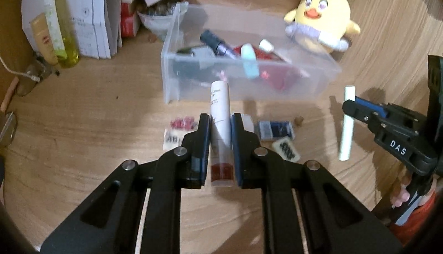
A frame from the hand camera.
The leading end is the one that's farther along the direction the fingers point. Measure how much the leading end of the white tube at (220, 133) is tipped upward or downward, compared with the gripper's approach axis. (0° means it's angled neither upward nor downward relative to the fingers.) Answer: 33 deg up
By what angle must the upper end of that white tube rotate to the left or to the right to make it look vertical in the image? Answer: turn it 1 deg right
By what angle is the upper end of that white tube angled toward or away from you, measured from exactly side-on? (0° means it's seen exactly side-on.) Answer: 25 deg away
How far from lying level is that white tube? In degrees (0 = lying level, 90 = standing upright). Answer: 6 deg
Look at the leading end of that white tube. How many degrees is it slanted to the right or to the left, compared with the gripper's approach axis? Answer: 1 deg left
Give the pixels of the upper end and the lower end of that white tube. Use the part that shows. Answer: (219, 80) and (222, 185)
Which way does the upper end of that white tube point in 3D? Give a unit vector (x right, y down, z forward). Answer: x=-0.02, y=-0.91, z=0.42
